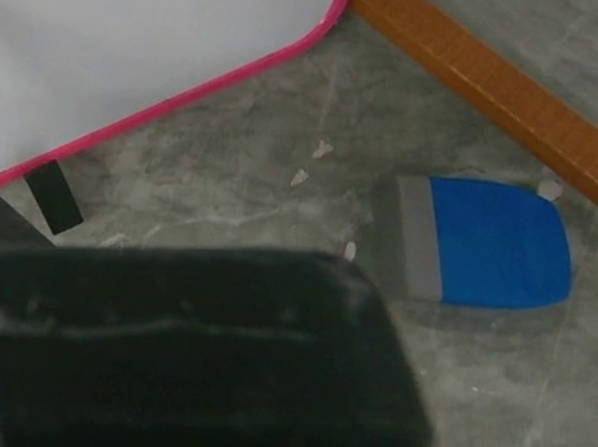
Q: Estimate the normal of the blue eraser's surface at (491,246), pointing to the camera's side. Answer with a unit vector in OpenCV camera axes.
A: [0.36, -0.09, -0.93]
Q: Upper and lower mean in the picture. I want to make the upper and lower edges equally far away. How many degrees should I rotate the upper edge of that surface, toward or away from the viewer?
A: turn it toward the viewer by 6 degrees
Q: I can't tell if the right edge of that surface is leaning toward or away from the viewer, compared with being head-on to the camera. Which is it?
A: away from the viewer
